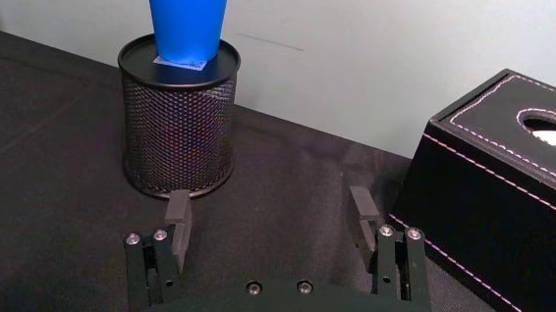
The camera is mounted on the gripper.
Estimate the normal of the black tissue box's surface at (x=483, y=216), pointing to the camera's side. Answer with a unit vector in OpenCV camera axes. [-0.71, 0.40, -0.58]
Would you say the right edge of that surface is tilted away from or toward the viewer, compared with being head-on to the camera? Toward.
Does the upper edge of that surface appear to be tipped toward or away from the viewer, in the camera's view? Toward.
